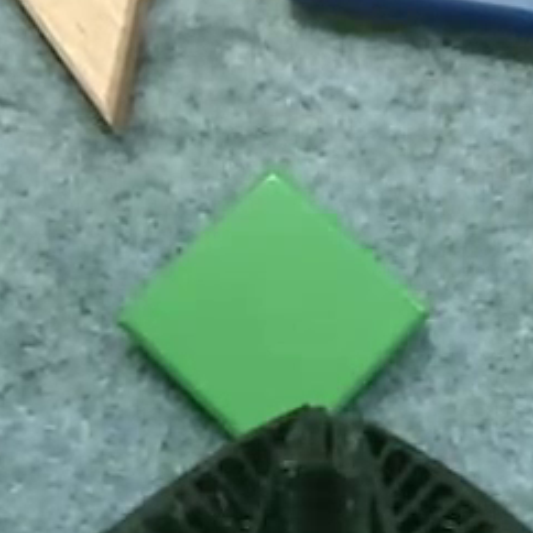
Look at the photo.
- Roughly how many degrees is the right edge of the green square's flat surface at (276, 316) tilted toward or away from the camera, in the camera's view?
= toward by 4 degrees
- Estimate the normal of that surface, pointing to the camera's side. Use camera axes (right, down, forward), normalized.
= [-0.08, -0.16, -0.98]
